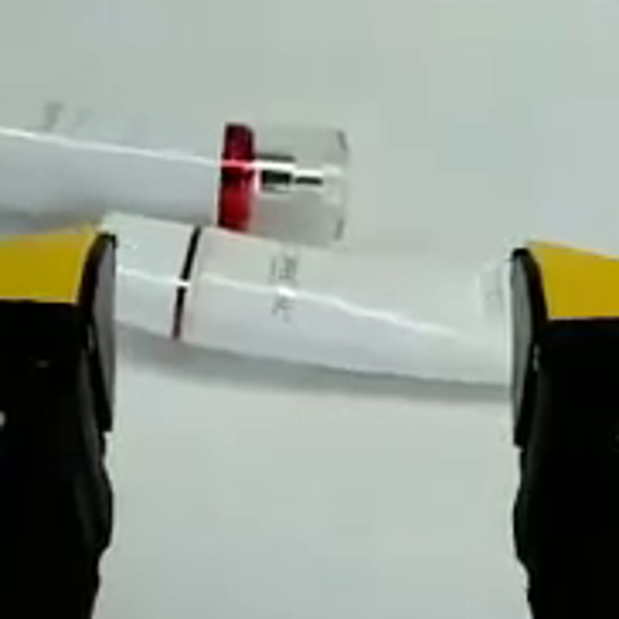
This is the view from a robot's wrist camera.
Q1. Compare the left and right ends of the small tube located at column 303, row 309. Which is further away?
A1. right

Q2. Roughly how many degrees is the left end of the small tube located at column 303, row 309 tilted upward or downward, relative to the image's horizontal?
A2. up by 10 degrees

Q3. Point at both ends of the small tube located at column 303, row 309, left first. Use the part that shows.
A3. column 93, row 261 and column 516, row 333

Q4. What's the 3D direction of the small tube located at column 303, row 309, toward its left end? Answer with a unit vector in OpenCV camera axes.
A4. x=-0.97, y=-0.17, z=-0.15

